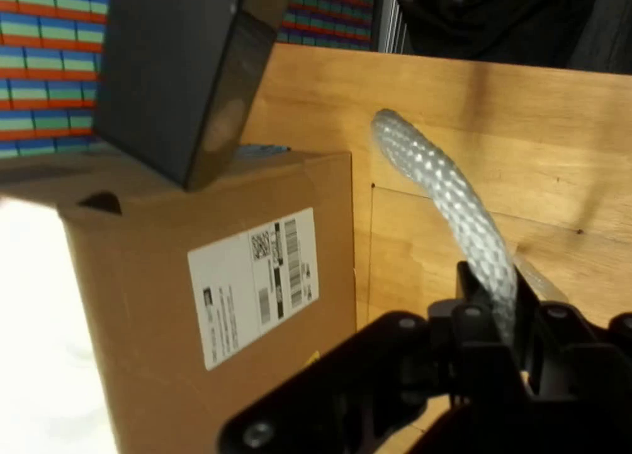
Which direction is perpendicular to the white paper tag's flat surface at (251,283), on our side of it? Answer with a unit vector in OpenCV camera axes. x=0.81, y=0.10, z=-0.57
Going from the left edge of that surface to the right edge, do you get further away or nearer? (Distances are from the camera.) Further away.
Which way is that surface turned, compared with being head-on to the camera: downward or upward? Downward.
